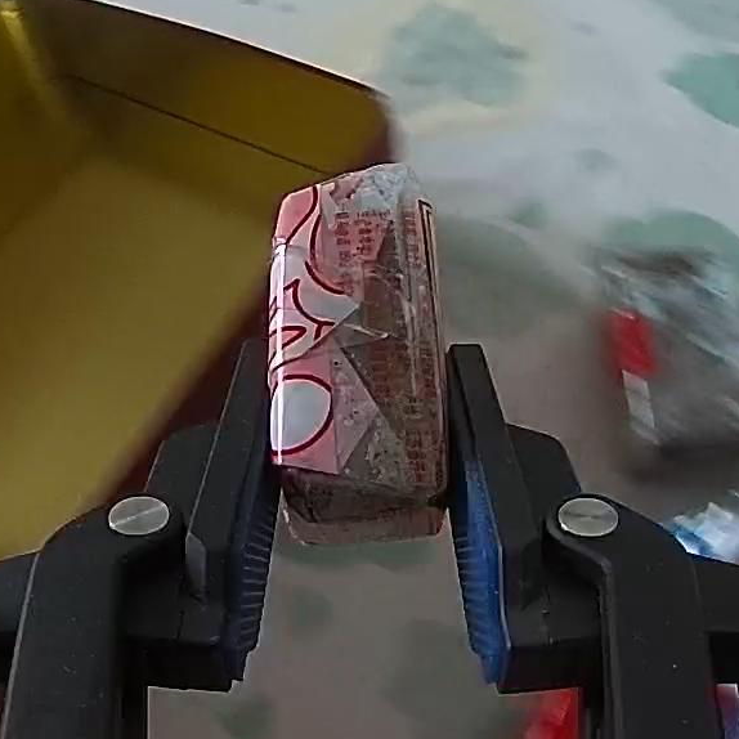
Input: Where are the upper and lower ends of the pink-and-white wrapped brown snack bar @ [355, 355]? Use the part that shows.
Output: [341, 166] and [369, 542]
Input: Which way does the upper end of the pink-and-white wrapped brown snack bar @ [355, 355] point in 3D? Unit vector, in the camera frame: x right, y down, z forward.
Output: (-0.08, -0.93, 0.36)
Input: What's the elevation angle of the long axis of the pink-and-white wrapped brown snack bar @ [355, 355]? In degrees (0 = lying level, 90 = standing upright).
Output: 8 degrees.
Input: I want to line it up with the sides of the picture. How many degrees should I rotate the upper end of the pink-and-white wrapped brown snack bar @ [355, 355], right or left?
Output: Turn it 4 degrees right.
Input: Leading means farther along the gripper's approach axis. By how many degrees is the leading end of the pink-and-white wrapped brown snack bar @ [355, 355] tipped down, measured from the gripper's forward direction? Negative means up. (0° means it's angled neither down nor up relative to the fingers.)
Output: -39
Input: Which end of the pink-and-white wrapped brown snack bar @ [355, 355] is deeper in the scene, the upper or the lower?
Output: Upper.
